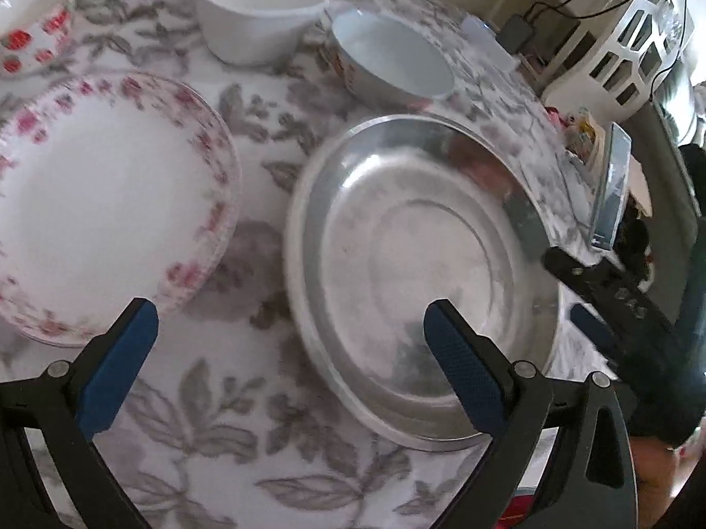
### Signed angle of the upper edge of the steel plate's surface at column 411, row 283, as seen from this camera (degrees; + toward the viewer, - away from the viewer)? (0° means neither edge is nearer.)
-16

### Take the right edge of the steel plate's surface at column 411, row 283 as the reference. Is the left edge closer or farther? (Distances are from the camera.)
Closer

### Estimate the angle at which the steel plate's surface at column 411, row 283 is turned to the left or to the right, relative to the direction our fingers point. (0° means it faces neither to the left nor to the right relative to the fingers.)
Right by 15 degrees

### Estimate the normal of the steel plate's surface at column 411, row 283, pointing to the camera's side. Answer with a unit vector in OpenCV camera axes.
x=0.39, y=-0.28, z=-0.88

